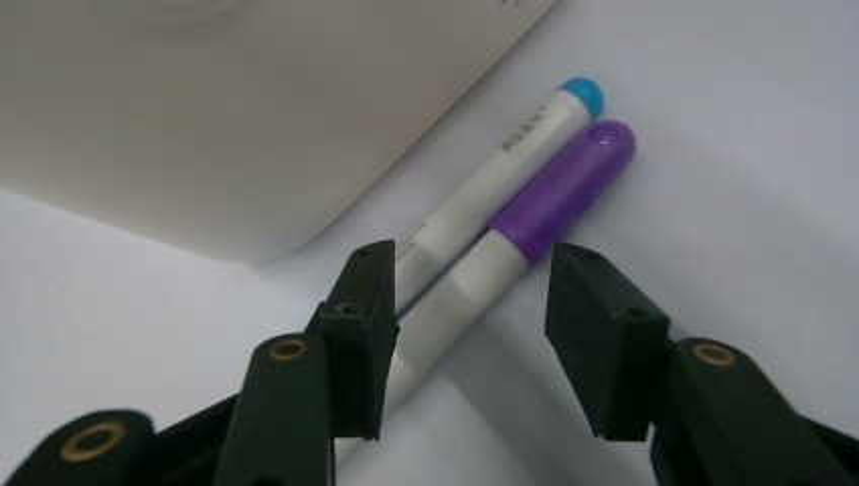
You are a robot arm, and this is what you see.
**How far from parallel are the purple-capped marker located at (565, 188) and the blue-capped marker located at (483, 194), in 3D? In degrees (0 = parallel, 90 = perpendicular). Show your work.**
Ends: upper (624, 124); lower (512, 246)
Axis, lower to upper (right, down, forward): (0.69, -0.72, 0.10)
Other ends: upper (594, 83); lower (382, 295)
Other axis, lower to upper: (0.70, -0.71, 0.07)
Result: 2 deg.

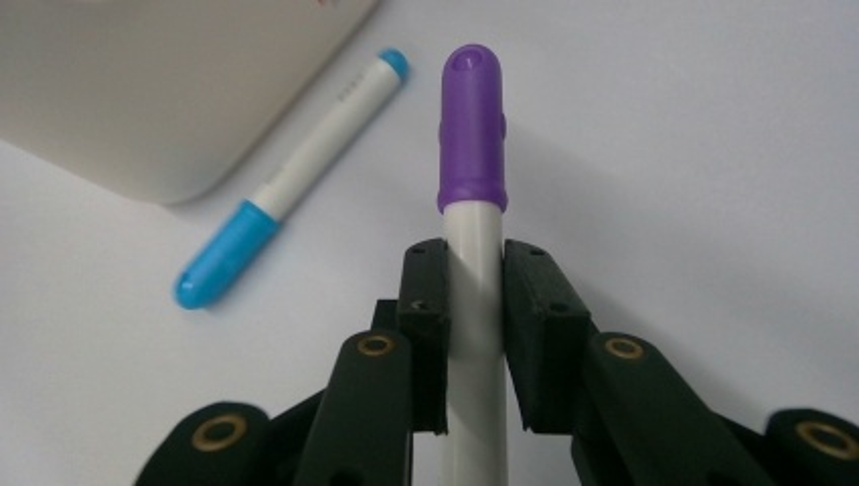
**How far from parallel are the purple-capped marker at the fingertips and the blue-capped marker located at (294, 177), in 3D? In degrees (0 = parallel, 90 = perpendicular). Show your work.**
Ends: upper (469, 45); lower (474, 210)
Axis, lower to upper (right, down, forward): (-0.01, -0.98, 0.20)
Other ends: upper (402, 55); lower (182, 306)
Other axis, lower to upper: (0.61, -0.78, 0.17)
Result: 38 deg.

